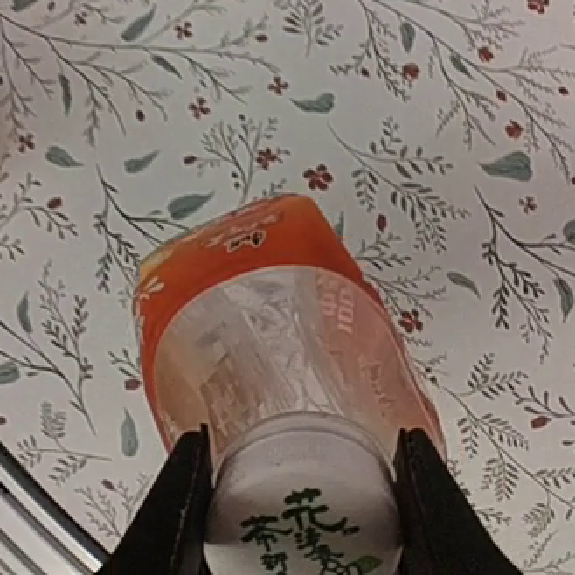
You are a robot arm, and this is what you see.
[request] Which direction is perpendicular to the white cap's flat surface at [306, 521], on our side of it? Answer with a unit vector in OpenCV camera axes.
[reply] (-0.03, 0.22, -0.98)
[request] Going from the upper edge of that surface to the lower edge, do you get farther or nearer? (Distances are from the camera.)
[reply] farther
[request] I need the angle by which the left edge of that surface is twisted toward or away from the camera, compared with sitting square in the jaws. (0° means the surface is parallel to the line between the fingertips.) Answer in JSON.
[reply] {"direction": "none", "degrees": 0}
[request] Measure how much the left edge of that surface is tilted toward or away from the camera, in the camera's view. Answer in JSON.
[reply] {"direction": "none", "degrees": 0}
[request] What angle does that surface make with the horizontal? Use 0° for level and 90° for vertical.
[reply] 18°
